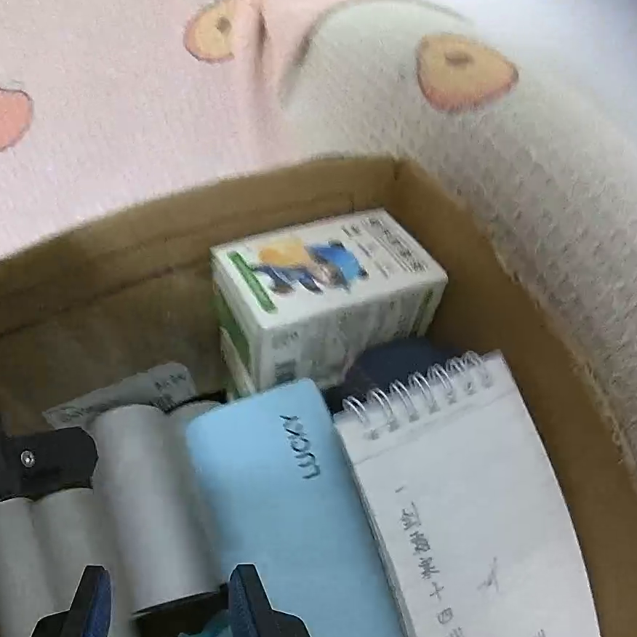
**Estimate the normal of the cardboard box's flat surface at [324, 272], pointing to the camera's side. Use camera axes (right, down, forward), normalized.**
x=0.10, y=-0.64, z=-0.76

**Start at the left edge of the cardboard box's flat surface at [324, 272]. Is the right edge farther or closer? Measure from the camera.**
Farther

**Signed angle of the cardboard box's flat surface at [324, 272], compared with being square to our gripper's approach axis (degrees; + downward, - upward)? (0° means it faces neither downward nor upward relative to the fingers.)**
-37

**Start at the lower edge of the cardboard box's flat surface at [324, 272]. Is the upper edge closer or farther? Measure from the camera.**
Farther

